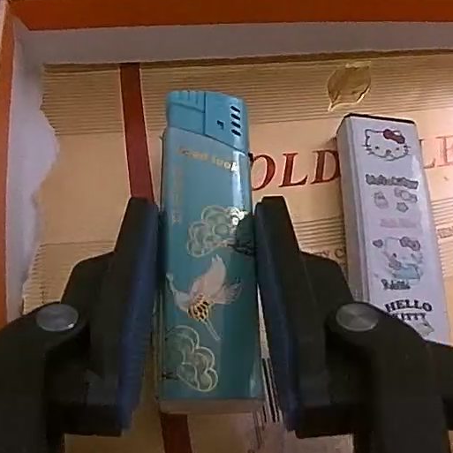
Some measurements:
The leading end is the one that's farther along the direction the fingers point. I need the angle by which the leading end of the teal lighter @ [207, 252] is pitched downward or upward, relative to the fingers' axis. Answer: Up by 36 degrees
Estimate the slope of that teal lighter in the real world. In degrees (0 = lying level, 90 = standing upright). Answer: 1 degree
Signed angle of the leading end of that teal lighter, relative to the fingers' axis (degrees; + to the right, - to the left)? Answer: -3
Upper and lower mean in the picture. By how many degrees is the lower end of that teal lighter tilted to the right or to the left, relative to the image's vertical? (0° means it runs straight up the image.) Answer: Right by 3 degrees
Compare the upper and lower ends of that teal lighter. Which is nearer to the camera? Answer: Lower
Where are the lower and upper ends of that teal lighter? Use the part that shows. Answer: [216, 412] and [200, 91]
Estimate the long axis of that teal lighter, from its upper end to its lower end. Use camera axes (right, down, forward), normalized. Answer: x=0.06, y=0.92, z=-0.39
